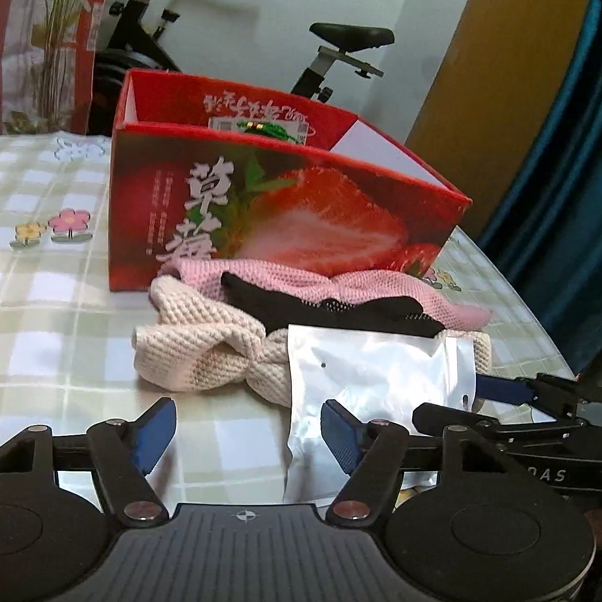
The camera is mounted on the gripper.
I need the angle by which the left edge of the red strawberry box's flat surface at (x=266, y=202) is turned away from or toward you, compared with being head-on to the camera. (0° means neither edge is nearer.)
toward me by 20°

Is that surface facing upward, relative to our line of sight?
no

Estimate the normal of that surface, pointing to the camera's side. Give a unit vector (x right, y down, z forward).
(0.35, 0.70, -0.62)

